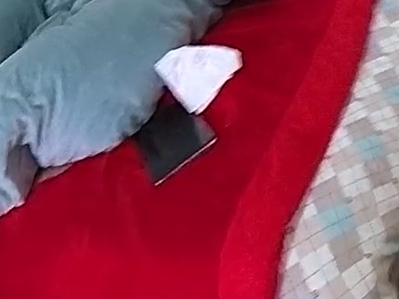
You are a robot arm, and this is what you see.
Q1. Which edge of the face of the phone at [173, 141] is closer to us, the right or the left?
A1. The right edge

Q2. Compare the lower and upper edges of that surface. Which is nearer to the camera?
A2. The lower edge

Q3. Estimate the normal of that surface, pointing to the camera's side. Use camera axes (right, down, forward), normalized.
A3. [-0.48, -0.76, -0.43]

